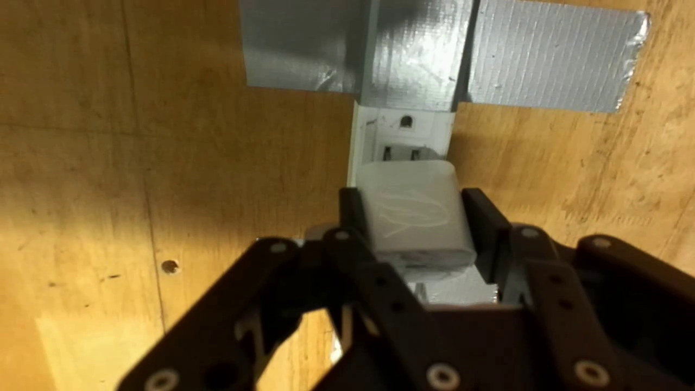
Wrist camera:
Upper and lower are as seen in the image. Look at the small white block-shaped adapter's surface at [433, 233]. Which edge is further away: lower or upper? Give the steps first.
Normal (right, down, forward): x=-0.10, y=-0.65, z=-0.76
Result: the upper edge
